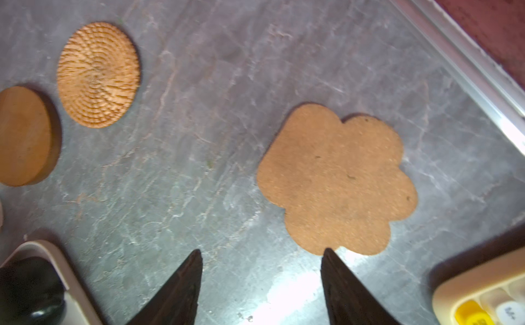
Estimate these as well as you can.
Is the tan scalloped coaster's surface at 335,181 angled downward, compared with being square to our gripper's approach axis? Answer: No.
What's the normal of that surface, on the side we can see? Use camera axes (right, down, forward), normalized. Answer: (-0.16, 0.03, -0.99)
